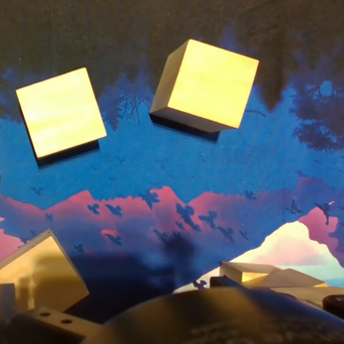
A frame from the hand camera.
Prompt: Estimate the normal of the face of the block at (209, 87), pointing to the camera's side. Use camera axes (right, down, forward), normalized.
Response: [0.29, 0.00, -0.96]

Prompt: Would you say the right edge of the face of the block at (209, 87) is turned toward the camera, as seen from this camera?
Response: Nope

